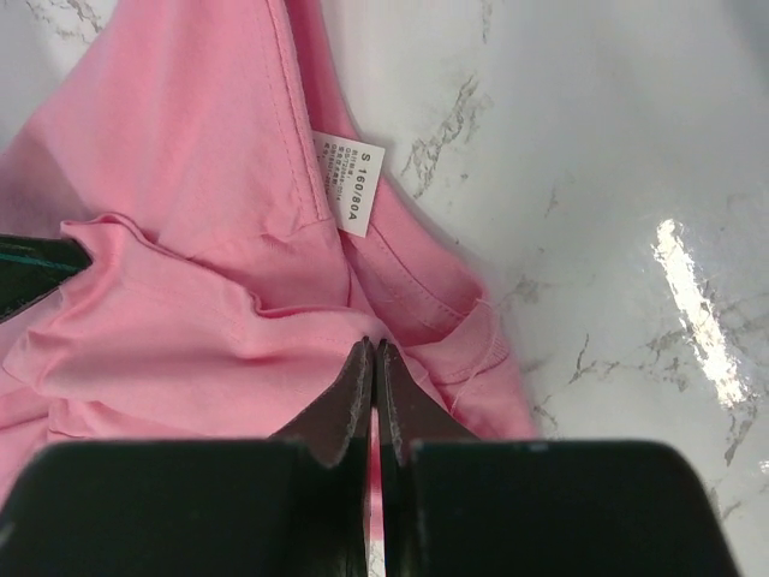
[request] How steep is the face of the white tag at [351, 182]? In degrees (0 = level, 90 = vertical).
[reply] 5 degrees.
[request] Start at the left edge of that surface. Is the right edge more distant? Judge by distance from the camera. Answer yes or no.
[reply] No.
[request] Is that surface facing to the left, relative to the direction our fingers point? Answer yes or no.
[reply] Yes.
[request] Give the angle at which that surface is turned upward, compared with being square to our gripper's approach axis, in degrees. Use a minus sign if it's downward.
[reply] 42
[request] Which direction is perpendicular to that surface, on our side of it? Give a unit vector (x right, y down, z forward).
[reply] x=-0.33, y=0.12, z=-0.94
